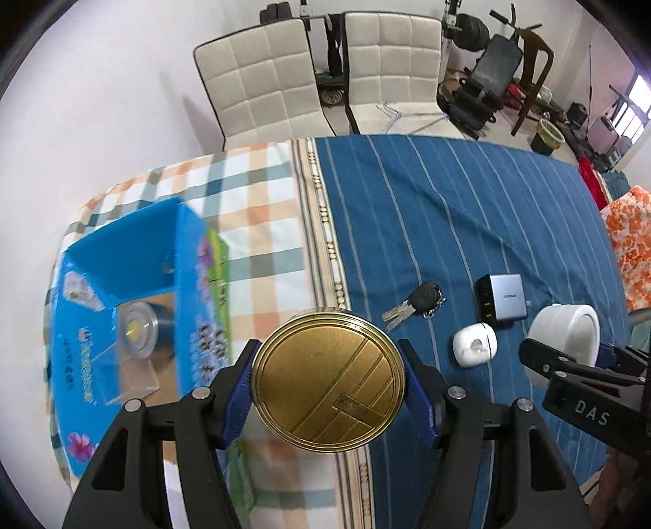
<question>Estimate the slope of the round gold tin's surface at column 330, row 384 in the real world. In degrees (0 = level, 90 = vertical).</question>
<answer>8 degrees.</answer>
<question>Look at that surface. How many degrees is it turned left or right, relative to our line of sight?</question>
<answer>2 degrees left.</answer>
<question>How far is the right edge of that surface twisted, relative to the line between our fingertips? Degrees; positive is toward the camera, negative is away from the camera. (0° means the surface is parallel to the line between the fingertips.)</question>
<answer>4</answer>
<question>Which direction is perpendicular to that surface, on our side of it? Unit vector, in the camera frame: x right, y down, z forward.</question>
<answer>x=-0.05, y=-0.23, z=-0.97</answer>
